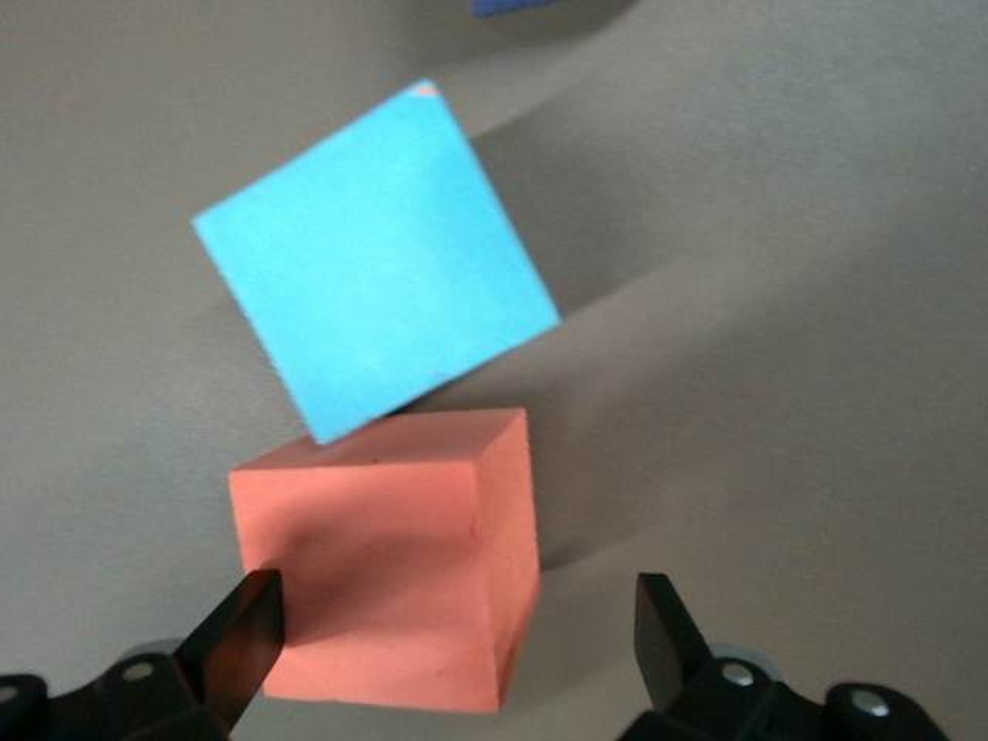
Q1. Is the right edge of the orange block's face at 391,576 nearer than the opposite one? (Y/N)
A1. Y

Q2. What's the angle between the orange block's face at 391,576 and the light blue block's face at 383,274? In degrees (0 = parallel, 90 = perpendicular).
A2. 7 degrees

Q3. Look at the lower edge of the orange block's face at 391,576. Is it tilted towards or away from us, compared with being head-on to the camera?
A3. Away

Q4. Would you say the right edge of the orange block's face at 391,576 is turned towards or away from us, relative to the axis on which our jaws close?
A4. Towards

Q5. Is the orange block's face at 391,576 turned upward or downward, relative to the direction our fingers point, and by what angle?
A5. 3 degrees down

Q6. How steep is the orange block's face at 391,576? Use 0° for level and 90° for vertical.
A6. 7 degrees

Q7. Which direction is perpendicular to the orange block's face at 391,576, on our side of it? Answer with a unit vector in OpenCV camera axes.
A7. x=-0.21, y=0.13, z=-0.97

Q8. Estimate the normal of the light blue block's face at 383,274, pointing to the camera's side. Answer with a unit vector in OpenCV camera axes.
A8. x=-0.08, y=0.14, z=-0.99

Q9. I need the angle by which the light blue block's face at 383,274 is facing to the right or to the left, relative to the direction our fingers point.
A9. 4 degrees left

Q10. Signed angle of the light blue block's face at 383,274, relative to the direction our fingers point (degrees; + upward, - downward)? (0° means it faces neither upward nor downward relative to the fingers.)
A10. -3

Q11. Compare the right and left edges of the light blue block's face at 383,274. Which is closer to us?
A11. Right

